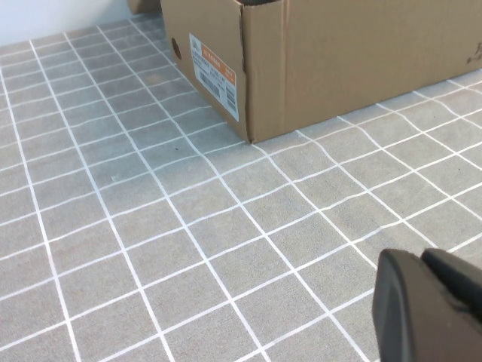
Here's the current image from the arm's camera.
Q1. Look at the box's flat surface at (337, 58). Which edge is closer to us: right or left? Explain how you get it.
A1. Normal (right, down, forward): [0.44, 0.58, -0.68]
Result: Left.

